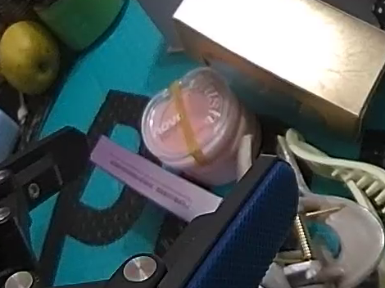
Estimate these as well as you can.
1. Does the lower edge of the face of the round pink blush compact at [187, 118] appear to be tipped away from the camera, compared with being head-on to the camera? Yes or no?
No
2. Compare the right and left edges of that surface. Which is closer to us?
Right
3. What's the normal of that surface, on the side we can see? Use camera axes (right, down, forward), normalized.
x=-0.53, y=-0.45, z=-0.71
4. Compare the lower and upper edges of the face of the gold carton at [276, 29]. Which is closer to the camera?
Lower
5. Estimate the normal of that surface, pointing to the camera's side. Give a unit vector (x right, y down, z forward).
x=-0.25, y=-0.23, z=-0.94
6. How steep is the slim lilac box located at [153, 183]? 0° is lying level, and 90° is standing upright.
0°
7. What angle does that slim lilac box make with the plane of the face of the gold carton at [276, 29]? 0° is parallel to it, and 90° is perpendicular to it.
25°
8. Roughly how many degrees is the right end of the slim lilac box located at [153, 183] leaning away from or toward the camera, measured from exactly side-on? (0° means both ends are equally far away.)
47° toward
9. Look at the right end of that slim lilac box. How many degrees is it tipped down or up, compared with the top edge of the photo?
29° down
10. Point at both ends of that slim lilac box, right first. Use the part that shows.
[216, 214] and [93, 147]
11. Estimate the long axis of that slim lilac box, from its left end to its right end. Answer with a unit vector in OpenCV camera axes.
x=0.68, y=0.25, z=-0.69
